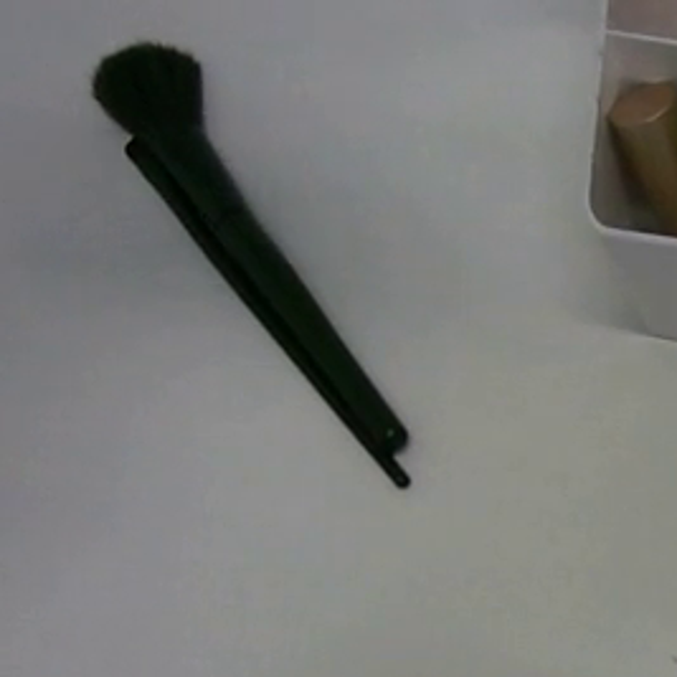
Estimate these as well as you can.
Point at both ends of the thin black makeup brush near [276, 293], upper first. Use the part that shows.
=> [101, 57] and [413, 481]
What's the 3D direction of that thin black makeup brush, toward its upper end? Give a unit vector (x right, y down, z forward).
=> (-0.45, -0.67, 0.59)
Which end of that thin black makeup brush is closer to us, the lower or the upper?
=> lower
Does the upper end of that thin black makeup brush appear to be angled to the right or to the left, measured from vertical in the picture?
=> left
